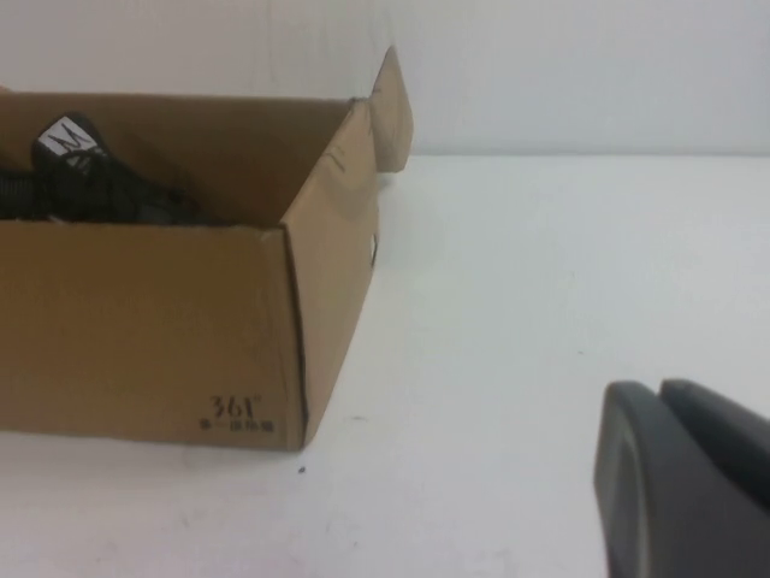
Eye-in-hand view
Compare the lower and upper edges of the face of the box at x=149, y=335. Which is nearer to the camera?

upper

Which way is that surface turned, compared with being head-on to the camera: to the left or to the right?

left

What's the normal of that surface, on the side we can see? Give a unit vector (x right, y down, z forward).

(-0.12, 0.55, -0.83)

